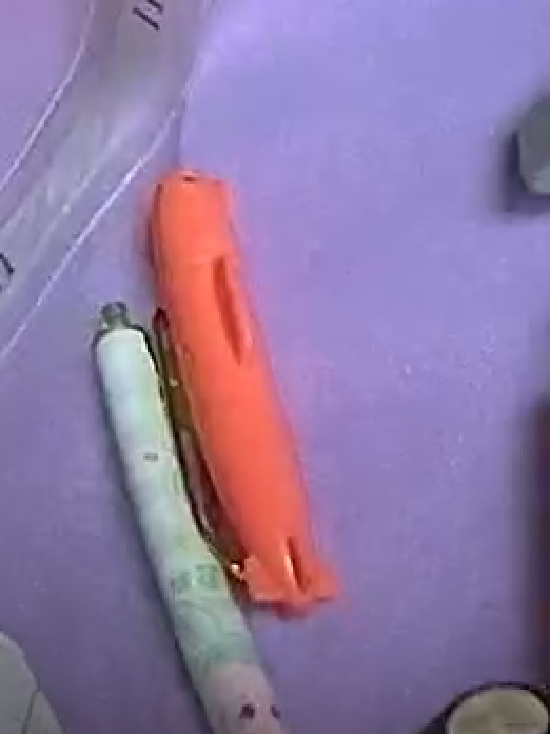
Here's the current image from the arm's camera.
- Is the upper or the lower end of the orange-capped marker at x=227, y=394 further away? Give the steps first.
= Ends: upper x=180, y=170; lower x=294, y=612
Axis, lower to upper (right, down, forward): [-0.23, -0.86, 0.47]
Result: upper
